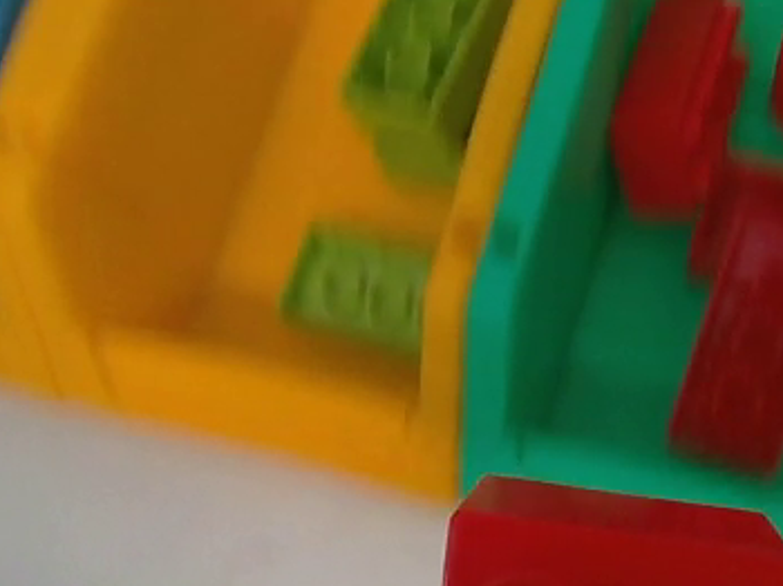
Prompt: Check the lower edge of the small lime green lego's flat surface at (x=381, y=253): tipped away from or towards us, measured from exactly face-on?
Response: Towards

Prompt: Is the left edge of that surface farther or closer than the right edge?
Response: Farther

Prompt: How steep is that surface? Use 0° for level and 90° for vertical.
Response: 5°

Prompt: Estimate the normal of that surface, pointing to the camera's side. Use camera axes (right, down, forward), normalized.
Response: x=-0.35, y=-0.42, z=-0.84

